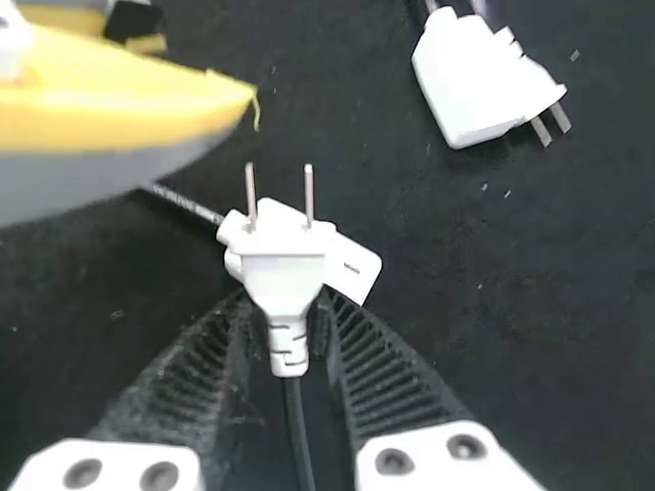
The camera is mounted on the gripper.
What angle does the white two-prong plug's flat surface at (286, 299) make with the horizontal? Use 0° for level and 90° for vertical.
22°
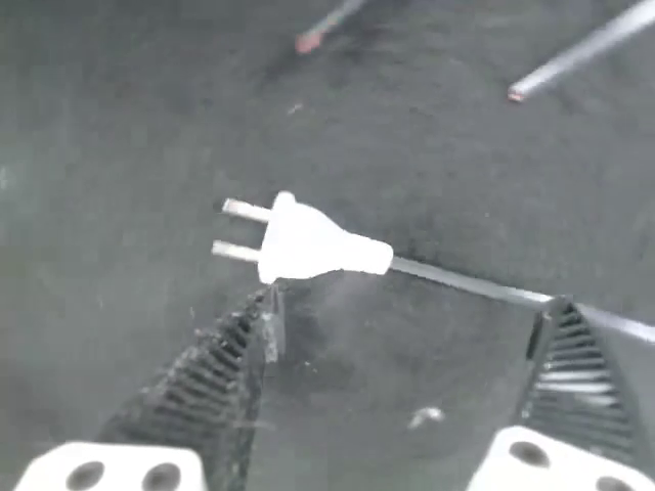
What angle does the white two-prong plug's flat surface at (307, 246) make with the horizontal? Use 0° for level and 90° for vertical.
4°
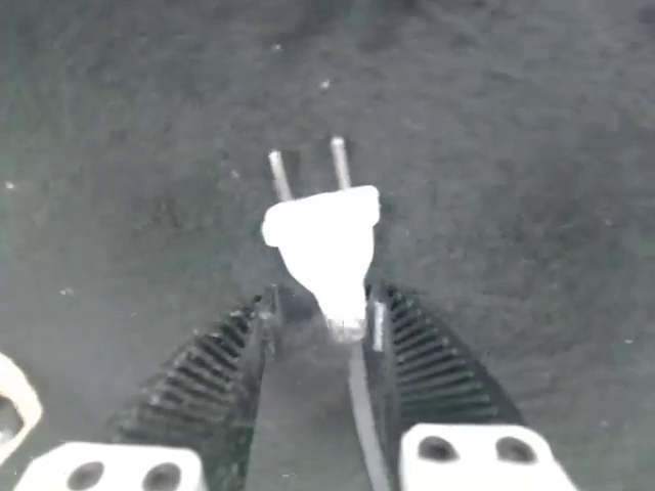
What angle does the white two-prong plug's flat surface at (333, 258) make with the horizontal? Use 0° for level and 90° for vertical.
8°
